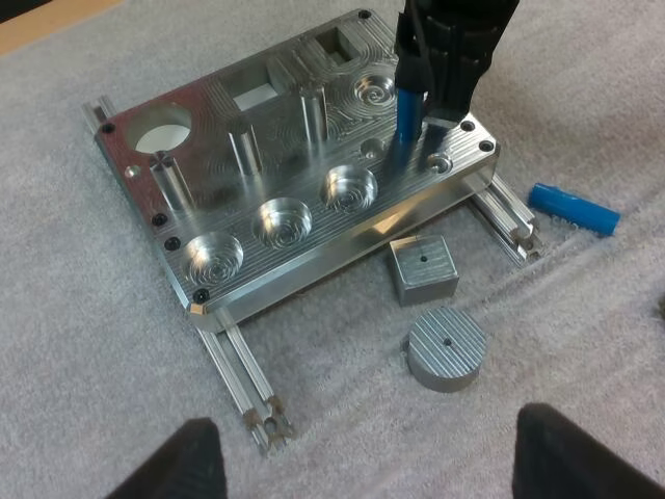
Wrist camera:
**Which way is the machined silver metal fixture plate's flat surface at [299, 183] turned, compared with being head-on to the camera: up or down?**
up

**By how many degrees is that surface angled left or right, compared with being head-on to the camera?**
left by 6 degrees

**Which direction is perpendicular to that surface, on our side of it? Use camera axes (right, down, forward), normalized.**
(-0.05, -0.50, -0.87)

